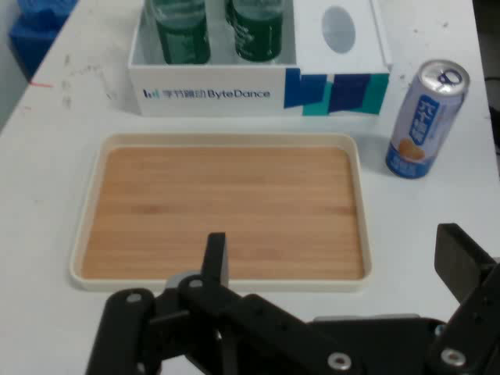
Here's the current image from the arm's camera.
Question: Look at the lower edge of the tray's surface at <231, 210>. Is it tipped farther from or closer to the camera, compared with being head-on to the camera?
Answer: closer

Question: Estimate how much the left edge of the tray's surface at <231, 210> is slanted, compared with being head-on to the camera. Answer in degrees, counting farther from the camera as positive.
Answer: 3

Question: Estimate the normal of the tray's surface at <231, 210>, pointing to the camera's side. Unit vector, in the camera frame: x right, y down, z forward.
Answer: (-0.01, -0.56, -0.83)

